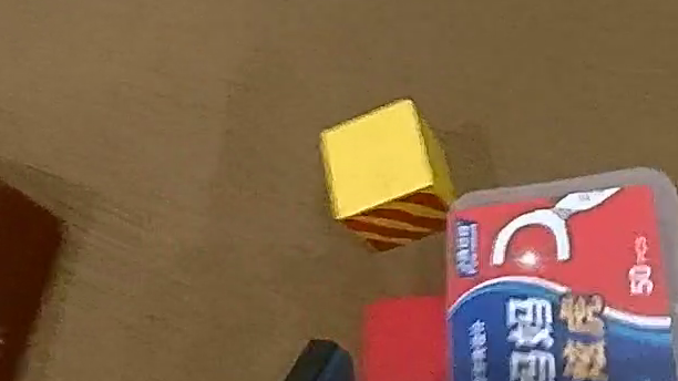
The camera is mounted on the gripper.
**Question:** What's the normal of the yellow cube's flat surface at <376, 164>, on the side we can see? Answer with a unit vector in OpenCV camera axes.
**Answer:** x=-0.45, y=-0.39, z=-0.80

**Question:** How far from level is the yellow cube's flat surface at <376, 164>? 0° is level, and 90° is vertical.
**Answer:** 2 deg

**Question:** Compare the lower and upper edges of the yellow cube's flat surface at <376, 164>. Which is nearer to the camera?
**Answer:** lower

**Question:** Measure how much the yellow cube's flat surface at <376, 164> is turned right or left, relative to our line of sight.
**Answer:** left by 27 deg

